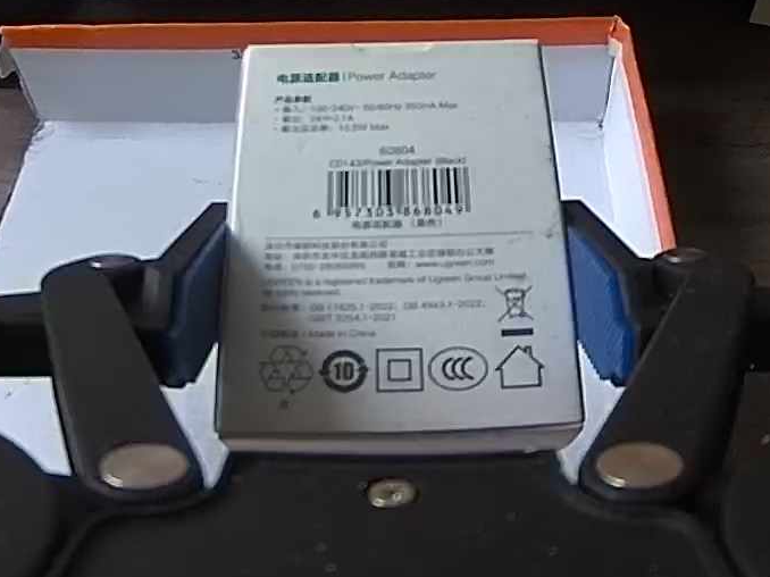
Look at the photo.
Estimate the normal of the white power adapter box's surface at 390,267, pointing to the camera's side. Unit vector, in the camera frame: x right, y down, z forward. [-0.03, -0.34, -0.94]
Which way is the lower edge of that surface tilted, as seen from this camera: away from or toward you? Toward me.
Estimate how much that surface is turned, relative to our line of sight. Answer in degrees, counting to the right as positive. -1
